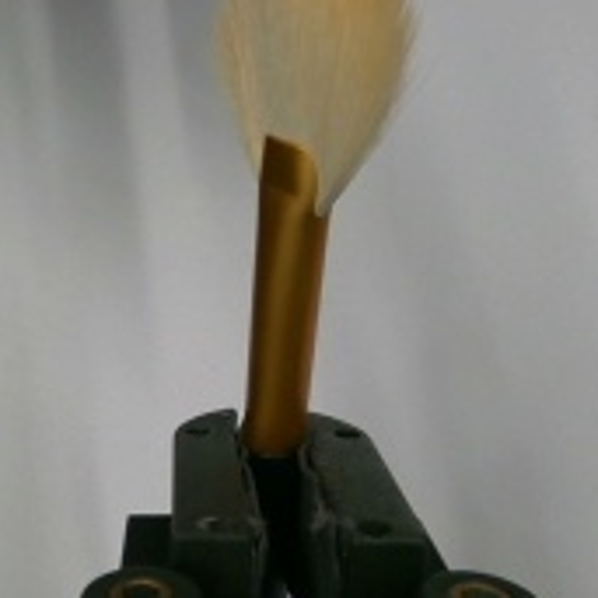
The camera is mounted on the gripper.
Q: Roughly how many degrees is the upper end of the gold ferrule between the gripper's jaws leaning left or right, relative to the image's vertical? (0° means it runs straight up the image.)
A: 4 deg right
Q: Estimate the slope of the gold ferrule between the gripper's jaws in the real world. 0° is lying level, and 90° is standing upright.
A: 44 deg
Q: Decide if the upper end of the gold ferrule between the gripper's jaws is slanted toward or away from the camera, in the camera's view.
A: toward
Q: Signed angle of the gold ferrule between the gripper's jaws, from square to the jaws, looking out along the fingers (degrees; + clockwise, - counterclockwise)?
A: 0
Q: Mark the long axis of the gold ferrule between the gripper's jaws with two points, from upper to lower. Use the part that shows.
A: (297, 141) and (273, 457)
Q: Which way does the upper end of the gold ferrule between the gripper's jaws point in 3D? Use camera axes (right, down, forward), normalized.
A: [0.07, -0.95, -0.32]
